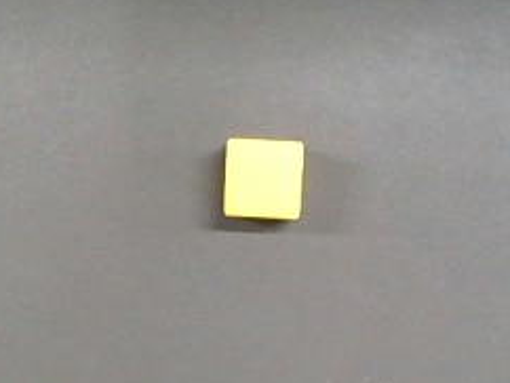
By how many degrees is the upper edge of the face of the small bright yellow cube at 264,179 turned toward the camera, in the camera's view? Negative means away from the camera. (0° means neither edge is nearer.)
-2

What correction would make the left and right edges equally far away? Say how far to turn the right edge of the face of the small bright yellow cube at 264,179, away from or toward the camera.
Turn it 5° toward the camera

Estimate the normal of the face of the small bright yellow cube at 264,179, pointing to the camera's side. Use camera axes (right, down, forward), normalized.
x=0.07, y=-0.02, z=-1.00

